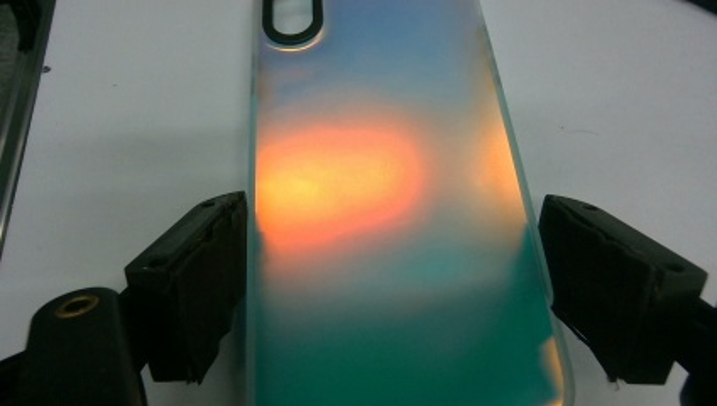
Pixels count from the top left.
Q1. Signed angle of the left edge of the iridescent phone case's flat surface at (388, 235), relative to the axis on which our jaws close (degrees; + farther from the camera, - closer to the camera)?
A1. -1

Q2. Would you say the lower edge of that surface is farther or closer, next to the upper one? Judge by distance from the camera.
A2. Closer

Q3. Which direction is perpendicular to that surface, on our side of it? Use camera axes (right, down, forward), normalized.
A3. [0.01, -0.32, -0.95]

